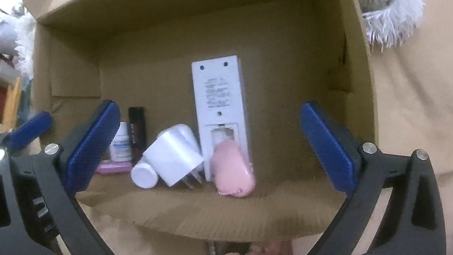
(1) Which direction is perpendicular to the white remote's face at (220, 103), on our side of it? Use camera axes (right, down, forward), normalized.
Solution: (-0.24, 0.21, -0.95)
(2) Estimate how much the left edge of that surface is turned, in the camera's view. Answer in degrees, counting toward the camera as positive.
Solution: -16
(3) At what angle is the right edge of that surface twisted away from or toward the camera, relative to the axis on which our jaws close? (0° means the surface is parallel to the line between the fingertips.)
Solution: 18° toward the camera
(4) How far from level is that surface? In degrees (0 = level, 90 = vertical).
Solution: 20°
